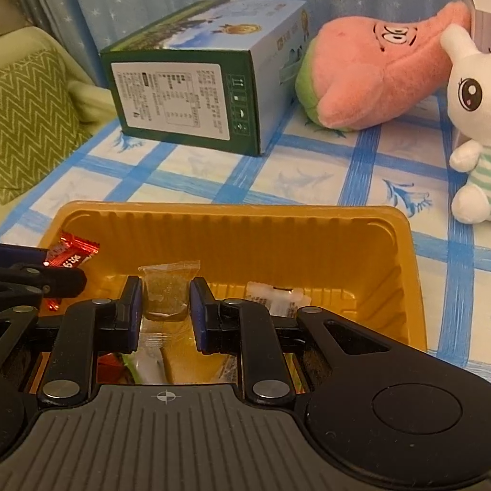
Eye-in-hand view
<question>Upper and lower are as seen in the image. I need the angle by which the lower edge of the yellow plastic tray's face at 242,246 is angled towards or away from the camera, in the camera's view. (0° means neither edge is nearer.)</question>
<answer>38° away from the camera</answer>
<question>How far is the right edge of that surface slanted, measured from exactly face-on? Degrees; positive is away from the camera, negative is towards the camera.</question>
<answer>-11</answer>
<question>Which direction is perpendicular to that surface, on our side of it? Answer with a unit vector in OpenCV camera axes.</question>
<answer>x=-0.15, y=0.61, z=-0.78</answer>
